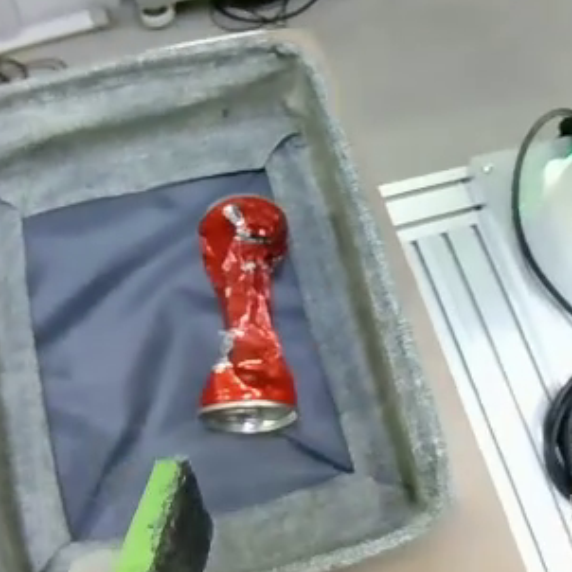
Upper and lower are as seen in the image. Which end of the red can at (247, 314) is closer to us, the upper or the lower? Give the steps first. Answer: Ends: upper (239, 196); lower (258, 433)
Axis, lower to upper (right, down, forward): (-0.09, -0.86, 0.51)
Result: lower
